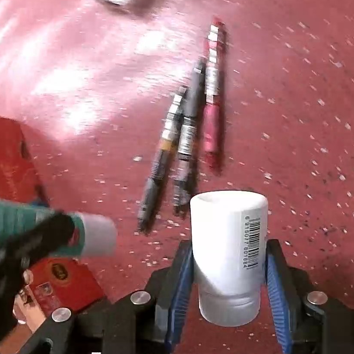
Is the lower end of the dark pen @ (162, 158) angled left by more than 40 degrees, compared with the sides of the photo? no
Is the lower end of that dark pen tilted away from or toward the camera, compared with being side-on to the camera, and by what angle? away from the camera by 3 degrees
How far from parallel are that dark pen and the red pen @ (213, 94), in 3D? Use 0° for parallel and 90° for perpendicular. 15 degrees
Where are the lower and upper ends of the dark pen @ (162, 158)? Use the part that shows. (143, 232) and (185, 86)
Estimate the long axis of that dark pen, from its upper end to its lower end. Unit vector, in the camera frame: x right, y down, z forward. [-0.27, 0.96, 0.11]
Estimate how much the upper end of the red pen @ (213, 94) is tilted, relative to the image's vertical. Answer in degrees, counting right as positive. 2
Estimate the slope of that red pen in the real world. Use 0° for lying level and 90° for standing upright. 2 degrees
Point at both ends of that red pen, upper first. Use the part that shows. (217, 18) and (210, 170)
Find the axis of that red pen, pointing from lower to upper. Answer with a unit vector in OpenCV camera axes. [0.03, -1.00, -0.01]
